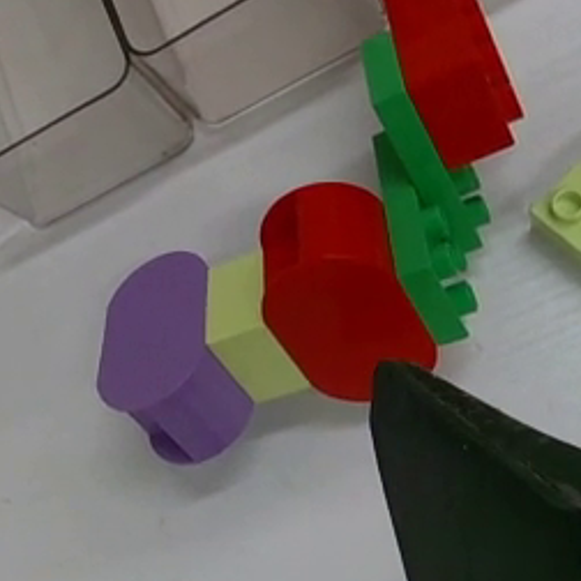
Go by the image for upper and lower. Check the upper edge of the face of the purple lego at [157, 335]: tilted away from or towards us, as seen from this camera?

Away

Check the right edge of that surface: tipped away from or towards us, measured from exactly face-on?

Towards

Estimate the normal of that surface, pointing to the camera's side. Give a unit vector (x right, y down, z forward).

[-0.43, -0.61, -0.67]

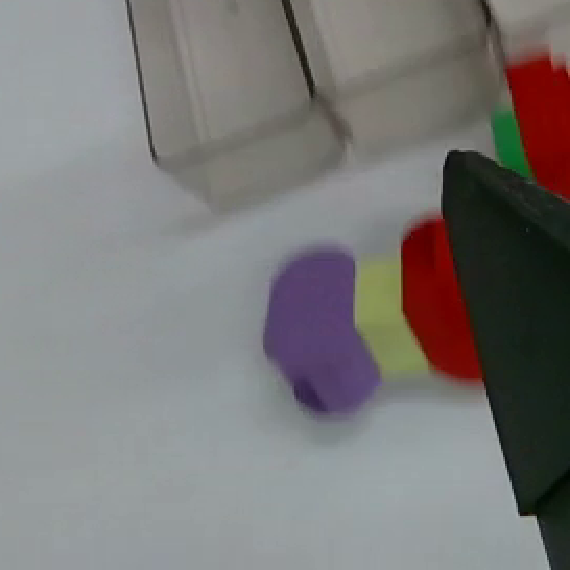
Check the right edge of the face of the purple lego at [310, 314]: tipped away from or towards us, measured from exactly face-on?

Towards

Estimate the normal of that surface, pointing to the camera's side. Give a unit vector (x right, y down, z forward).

[-0.41, -0.63, -0.67]

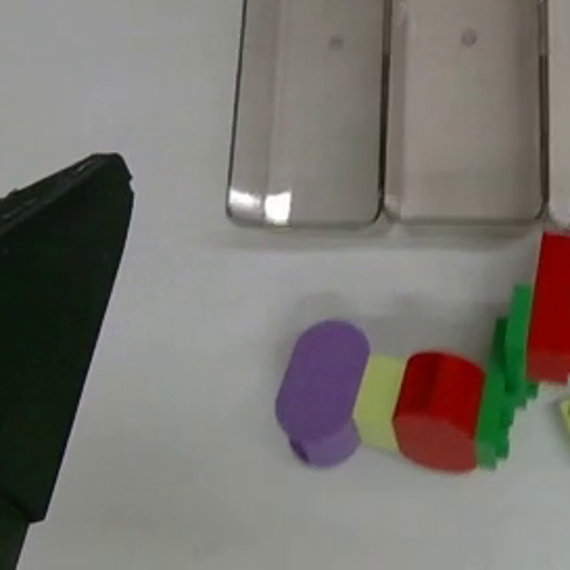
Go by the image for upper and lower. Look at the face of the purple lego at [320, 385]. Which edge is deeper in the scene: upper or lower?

Upper

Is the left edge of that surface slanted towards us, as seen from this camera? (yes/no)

No

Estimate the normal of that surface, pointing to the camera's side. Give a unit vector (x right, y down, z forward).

[-0.22, -0.51, -0.83]

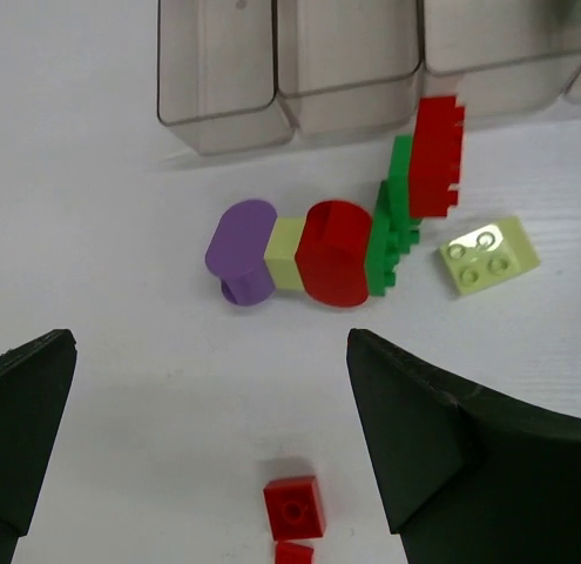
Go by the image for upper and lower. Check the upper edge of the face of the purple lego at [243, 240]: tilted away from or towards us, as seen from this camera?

Away

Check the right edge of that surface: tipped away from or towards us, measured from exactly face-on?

Towards

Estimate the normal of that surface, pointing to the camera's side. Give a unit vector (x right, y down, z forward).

[-0.22, -0.54, -0.81]

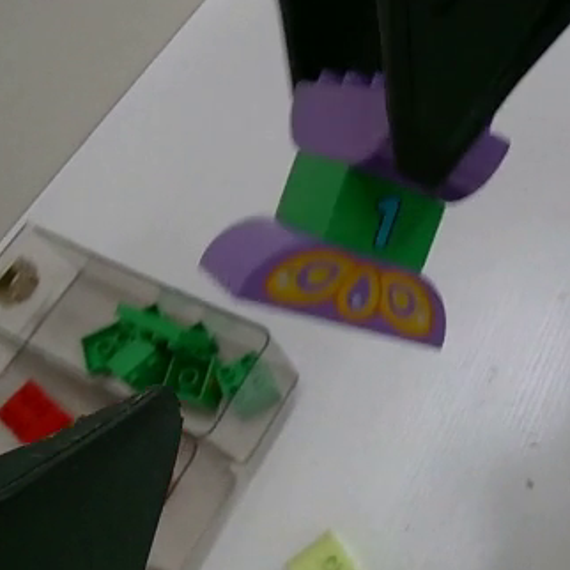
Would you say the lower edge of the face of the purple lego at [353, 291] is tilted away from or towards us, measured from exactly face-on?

Away

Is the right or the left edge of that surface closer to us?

Left

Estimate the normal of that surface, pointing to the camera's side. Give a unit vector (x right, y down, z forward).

[0.40, 0.17, -0.90]

